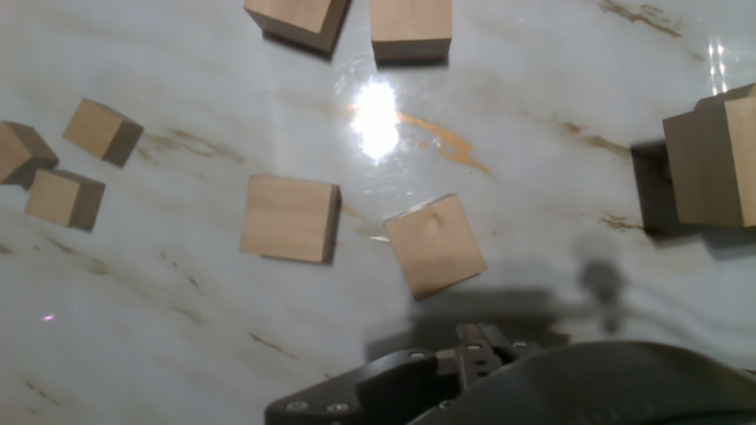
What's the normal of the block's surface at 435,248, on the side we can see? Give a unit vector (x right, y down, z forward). [-0.05, 0.01, -1.00]
